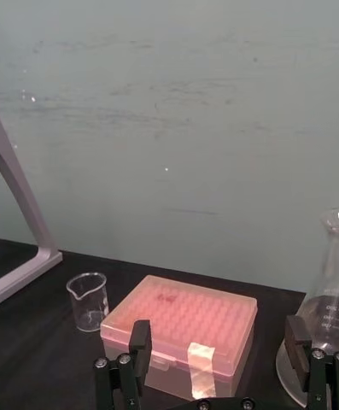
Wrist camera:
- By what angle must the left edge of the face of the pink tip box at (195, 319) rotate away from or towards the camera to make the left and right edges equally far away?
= turn it 1 deg towards the camera
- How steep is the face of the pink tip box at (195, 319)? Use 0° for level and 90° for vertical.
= 1 deg
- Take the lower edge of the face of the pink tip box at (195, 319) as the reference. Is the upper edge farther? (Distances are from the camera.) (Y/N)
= Y
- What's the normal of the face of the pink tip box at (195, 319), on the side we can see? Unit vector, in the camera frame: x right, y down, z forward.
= [-0.04, -0.93, -0.37]
